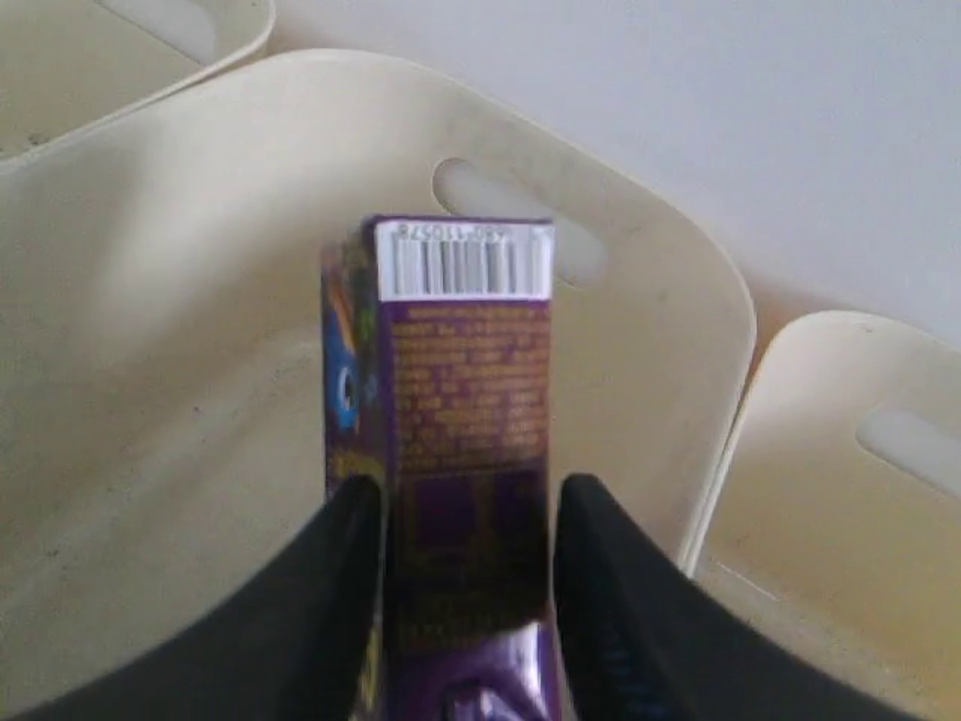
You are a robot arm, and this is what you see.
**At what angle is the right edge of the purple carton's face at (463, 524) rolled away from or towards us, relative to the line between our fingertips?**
14° away.

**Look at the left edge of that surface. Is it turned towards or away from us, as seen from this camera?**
Towards.

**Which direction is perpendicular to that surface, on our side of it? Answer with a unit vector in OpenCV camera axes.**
x=0.26, y=0.03, z=-0.97

